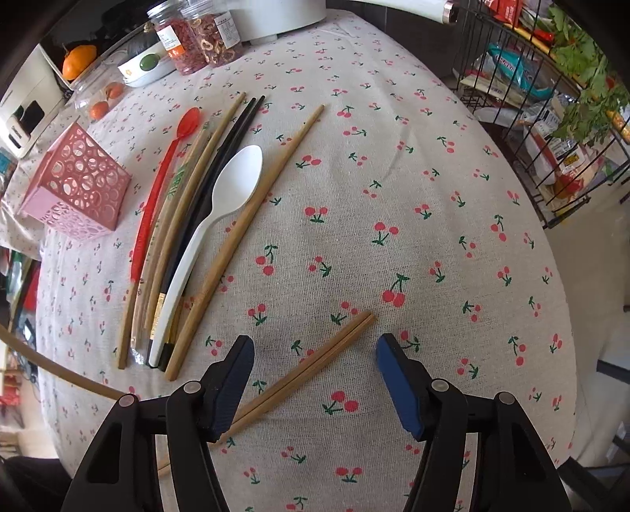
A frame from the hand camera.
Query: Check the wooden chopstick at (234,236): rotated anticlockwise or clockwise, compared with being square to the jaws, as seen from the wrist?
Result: clockwise
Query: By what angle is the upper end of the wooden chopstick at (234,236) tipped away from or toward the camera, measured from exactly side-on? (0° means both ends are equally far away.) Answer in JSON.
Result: {"direction": "away", "degrees": 19}
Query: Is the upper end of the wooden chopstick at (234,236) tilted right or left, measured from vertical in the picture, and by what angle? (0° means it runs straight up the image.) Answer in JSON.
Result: {"direction": "right", "degrees": 29}
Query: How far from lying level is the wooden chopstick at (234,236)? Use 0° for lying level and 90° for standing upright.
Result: 0 degrees
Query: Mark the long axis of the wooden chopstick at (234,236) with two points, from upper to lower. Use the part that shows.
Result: (324,105) and (169,380)
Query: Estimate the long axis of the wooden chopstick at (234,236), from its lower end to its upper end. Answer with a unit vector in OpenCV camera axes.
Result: x=0.41, y=-0.87, z=0.29
